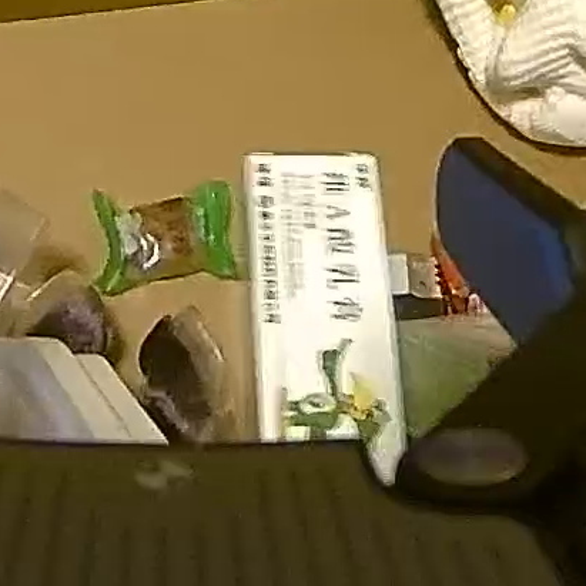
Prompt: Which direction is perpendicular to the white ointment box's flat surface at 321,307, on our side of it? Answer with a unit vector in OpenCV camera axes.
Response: x=0.18, y=-0.35, z=-0.92

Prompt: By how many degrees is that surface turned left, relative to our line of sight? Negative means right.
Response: -13

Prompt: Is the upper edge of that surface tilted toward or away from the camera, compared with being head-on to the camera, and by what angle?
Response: away by 20°

